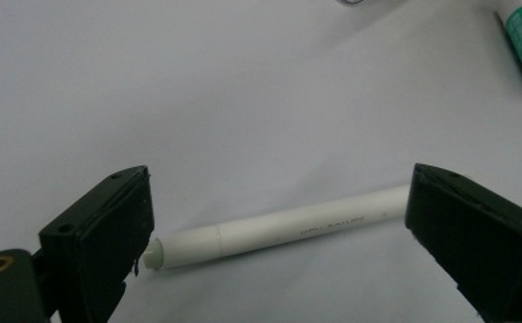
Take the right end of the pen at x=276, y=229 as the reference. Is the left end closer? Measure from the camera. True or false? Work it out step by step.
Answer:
Ends: left x=142, y=257; right x=413, y=198
Axis, right to left (right, down, forward): (-0.96, 0.16, -0.22)
Result: True.
